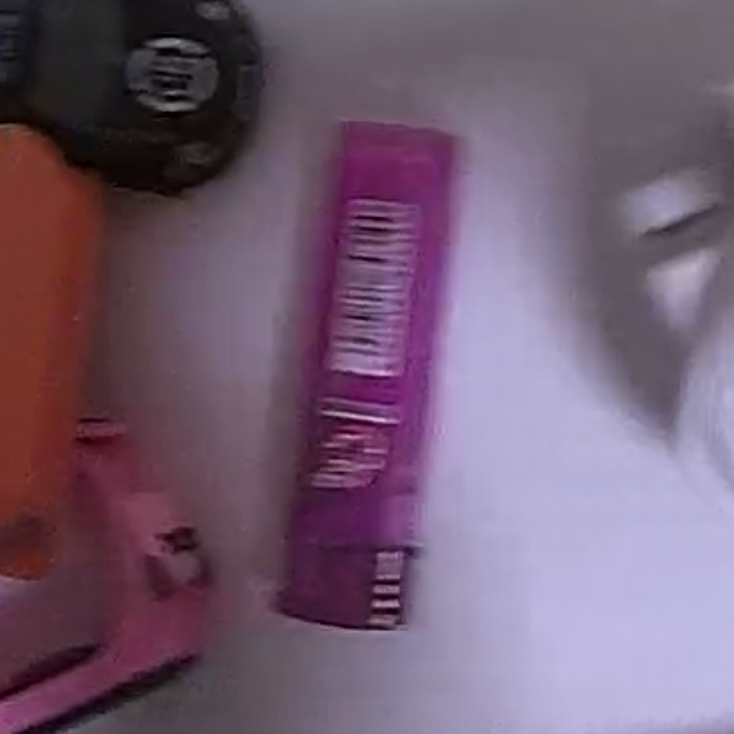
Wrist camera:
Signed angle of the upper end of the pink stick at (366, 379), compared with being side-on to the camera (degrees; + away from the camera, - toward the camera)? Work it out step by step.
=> Ends: upper (391, 124); lower (343, 630)
Axis, lower to upper (right, down, forward): x=0.10, y=-0.99, z=-0.12
Result: -8
